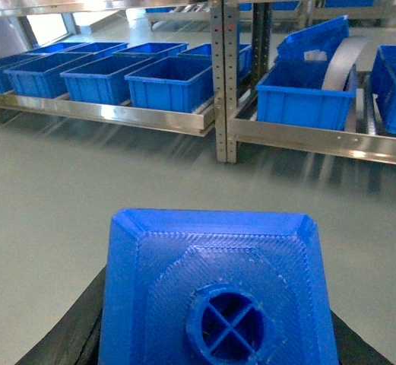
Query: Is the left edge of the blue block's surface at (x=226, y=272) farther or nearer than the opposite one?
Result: Nearer
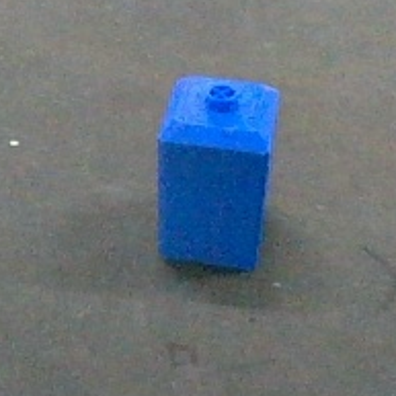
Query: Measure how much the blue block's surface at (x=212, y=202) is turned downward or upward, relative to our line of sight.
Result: Down by 41 deg
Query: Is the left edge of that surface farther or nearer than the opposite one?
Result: Farther
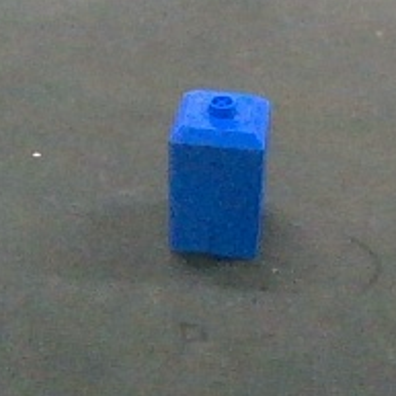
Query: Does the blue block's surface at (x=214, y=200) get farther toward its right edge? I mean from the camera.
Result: No
